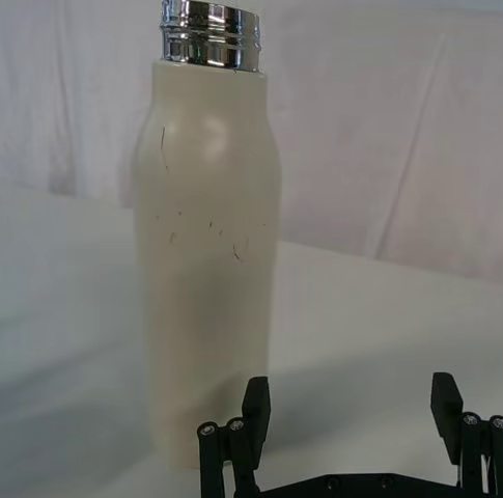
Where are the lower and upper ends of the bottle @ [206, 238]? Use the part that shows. [201, 465] and [212, 3]
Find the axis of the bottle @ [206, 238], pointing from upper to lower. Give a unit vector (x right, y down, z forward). [-0.06, 0.94, 0.33]
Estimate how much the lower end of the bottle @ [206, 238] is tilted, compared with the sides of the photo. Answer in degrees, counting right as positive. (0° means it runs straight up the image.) -1
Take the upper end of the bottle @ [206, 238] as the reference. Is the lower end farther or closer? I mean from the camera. farther
